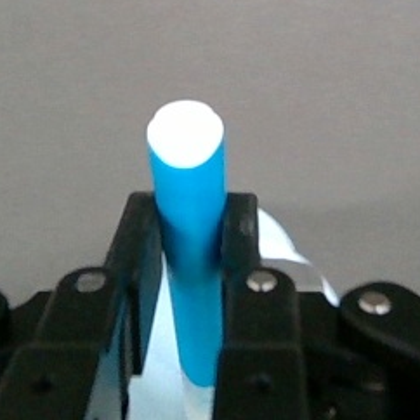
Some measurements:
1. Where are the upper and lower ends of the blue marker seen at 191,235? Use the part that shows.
183,101 and 201,387
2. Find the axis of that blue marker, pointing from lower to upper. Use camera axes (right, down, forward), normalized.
(-0.03, -0.68, -0.73)
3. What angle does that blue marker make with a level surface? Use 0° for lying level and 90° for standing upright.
38 degrees.
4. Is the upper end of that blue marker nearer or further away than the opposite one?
Nearer.
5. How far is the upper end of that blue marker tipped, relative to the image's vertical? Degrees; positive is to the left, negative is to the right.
4
